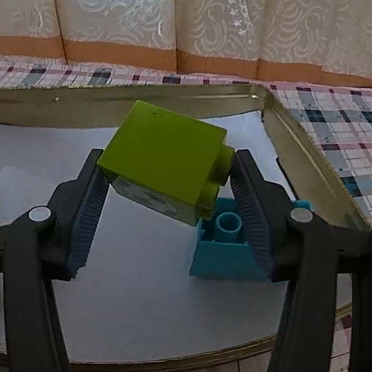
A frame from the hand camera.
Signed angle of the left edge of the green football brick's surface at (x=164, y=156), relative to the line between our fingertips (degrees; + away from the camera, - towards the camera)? 6
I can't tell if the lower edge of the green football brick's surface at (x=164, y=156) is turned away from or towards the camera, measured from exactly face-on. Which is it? towards
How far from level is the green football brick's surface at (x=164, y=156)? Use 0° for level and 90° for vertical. 26°
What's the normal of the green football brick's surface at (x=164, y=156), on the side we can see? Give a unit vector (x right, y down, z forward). x=-0.05, y=-0.30, z=-0.95
